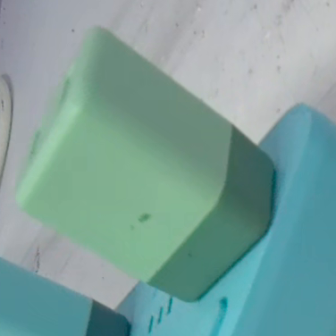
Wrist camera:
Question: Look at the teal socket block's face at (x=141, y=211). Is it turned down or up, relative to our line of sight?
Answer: down

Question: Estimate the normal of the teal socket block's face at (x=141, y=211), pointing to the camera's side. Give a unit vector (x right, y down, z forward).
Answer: (-0.20, 0.62, -0.76)

